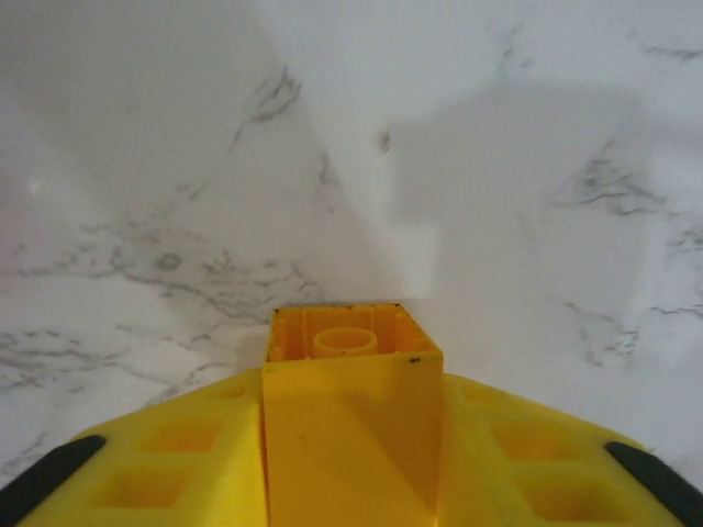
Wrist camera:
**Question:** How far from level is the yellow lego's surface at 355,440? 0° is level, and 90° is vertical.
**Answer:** 3°

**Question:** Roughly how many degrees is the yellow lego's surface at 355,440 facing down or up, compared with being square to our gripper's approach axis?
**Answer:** Up by 21°

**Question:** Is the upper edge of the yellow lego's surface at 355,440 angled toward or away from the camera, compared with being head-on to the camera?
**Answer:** Toward the camera

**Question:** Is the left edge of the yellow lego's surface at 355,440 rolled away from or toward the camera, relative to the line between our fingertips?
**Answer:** Toward the camera

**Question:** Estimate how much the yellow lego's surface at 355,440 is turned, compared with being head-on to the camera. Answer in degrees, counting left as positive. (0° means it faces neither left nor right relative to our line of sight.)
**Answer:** -10

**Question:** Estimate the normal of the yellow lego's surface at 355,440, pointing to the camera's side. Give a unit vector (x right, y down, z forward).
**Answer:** (0.14, 0.15, -0.98)

